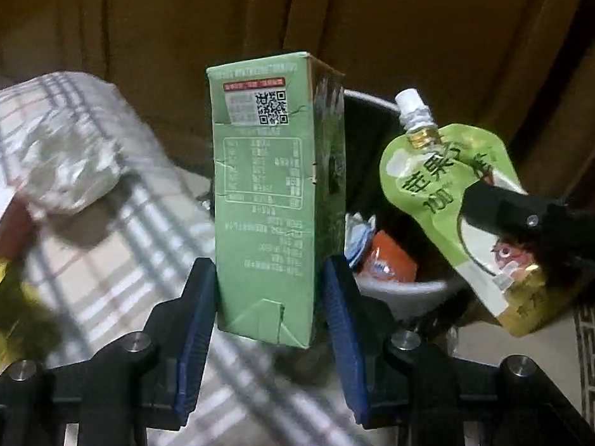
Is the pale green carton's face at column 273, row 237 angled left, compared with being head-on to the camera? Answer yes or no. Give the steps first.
Normal (right, down, forward): (-0.32, 0.13, -0.94)
Result: yes
